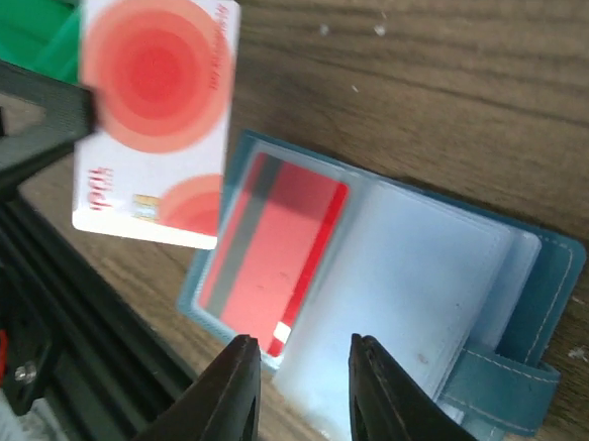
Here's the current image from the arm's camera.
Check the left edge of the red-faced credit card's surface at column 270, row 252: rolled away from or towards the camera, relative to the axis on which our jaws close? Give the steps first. Normal (right, down, forward): [-0.49, -0.13, -0.86]
Line between the fingertips: [1.00, 0.00, -0.02]
Result: Away.
